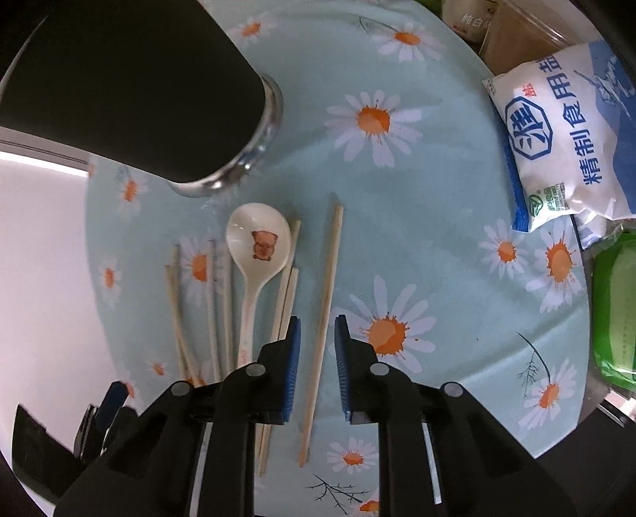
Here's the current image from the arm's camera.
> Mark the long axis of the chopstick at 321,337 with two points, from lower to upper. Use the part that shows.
300,466 and 339,205
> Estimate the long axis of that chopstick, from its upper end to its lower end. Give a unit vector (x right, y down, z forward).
[-0.13, 0.99, 0.01]
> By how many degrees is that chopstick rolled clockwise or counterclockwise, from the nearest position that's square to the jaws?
7 degrees clockwise
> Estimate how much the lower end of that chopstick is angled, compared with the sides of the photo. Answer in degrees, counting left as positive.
8
